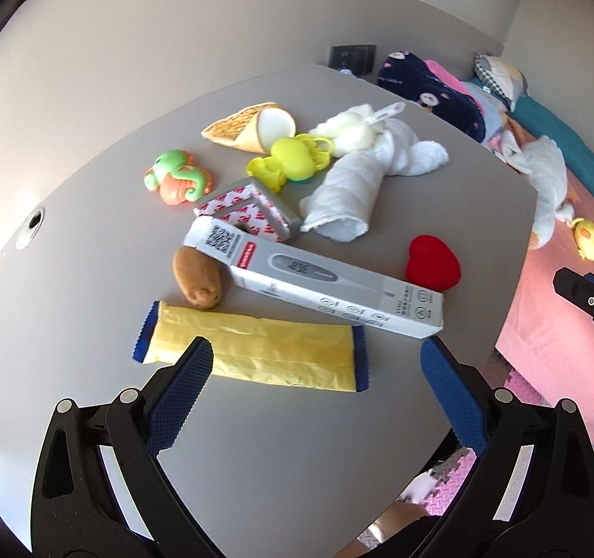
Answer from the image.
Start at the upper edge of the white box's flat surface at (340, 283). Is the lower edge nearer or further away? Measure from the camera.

Nearer

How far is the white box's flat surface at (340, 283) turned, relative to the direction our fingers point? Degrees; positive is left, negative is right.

-6

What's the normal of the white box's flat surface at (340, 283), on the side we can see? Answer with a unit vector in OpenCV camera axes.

[0.02, -0.41, -0.91]

